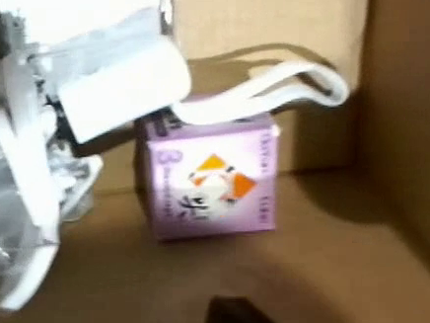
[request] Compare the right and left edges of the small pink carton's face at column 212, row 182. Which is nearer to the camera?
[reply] the left edge
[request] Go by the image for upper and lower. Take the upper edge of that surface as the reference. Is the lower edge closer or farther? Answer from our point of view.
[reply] farther
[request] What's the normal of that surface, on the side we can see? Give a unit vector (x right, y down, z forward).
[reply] [0.15, 0.40, -0.90]
